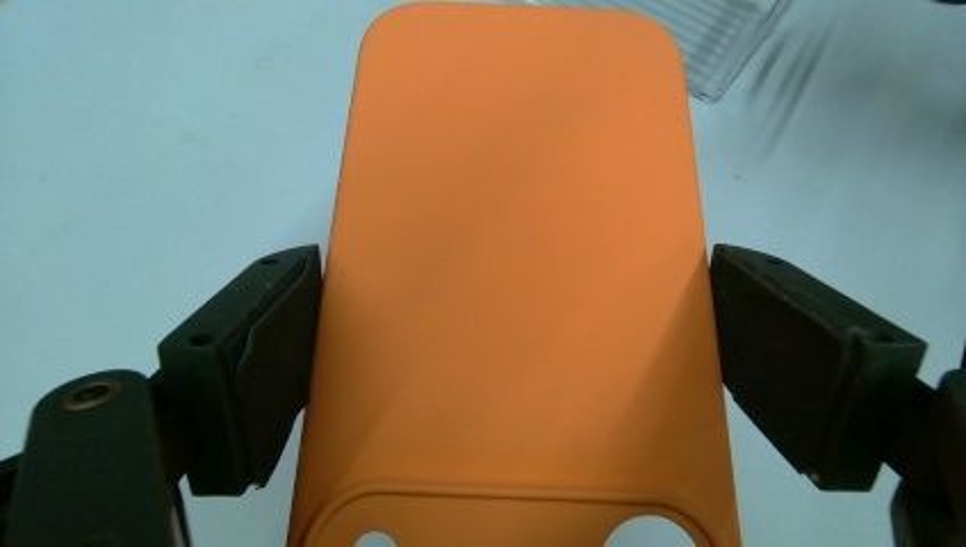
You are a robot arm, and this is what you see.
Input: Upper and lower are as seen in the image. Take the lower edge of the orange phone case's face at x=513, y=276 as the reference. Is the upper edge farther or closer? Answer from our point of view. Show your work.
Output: Normal (right, down, forward): (0.02, -0.33, -0.94)
Result: farther
